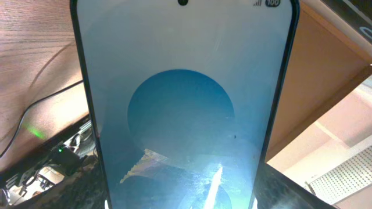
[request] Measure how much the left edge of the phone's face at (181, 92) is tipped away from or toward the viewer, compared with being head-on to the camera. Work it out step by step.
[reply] Normal (right, down, forward): (-0.04, 0.35, -0.94)
Result: 4° away
